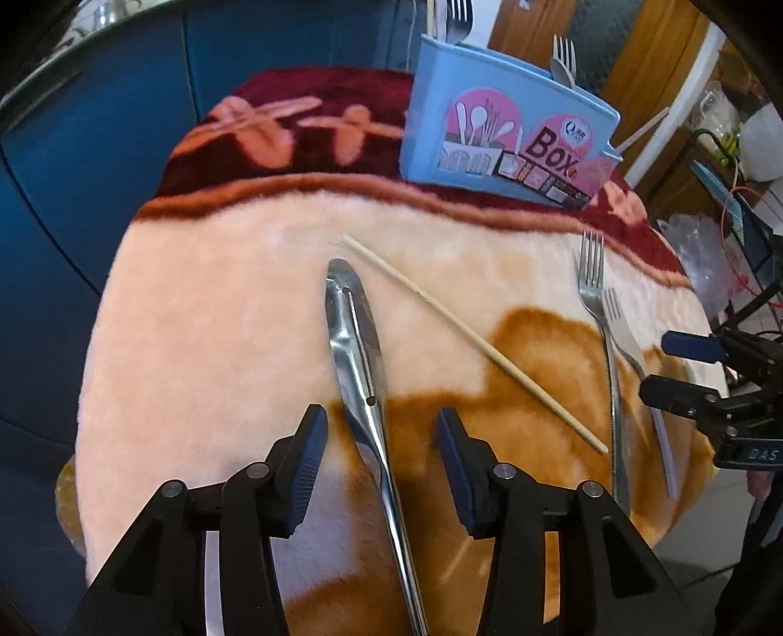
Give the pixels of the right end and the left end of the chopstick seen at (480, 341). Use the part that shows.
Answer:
(606, 455) and (343, 236)
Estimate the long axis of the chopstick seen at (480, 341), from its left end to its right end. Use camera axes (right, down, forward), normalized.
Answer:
[0.76, 0.62, -0.21]
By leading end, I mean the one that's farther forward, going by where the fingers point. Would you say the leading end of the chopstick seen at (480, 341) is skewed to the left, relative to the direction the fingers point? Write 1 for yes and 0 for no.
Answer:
1
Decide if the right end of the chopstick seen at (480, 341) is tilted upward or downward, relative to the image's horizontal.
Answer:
Down.
